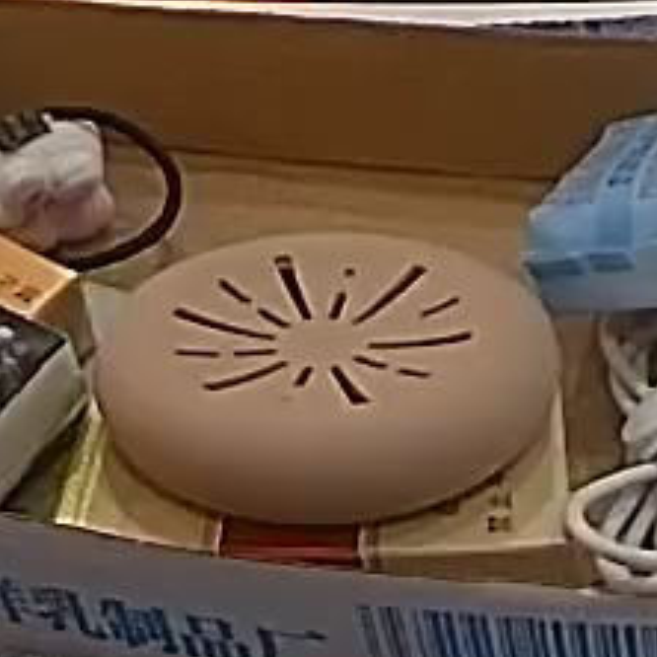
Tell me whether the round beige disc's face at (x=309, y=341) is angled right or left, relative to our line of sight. Left
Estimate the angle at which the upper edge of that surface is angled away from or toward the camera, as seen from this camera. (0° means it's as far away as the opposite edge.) Away by 56°
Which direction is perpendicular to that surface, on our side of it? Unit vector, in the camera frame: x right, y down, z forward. (-0.12, -0.83, -0.55)
